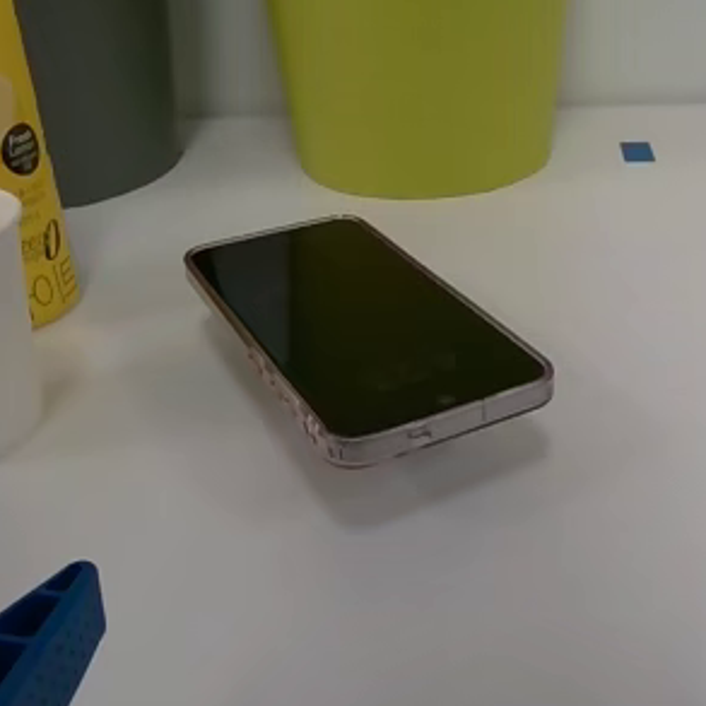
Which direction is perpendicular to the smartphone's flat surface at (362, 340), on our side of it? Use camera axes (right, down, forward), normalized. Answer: [-0.08, -0.86, -0.50]
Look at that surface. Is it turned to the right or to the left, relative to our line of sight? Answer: to the left
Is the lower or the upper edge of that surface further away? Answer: the upper edge
